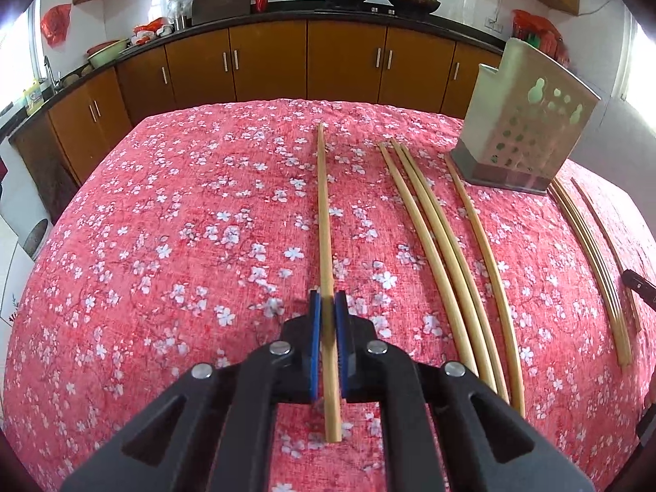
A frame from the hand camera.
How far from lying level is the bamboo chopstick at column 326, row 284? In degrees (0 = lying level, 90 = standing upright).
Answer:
0°
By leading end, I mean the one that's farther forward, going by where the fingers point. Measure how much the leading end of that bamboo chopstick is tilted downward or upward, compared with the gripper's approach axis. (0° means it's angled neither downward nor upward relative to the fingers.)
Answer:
36° up
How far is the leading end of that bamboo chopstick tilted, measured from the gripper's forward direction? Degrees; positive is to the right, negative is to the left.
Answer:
-2
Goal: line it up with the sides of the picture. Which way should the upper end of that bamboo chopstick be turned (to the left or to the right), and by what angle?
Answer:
turn it 2° right
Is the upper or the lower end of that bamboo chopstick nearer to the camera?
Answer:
lower
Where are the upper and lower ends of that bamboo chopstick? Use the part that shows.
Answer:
column 320, row 123 and column 333, row 442
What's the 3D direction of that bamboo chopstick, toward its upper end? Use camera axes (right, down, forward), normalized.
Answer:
[-0.04, -0.80, 0.60]
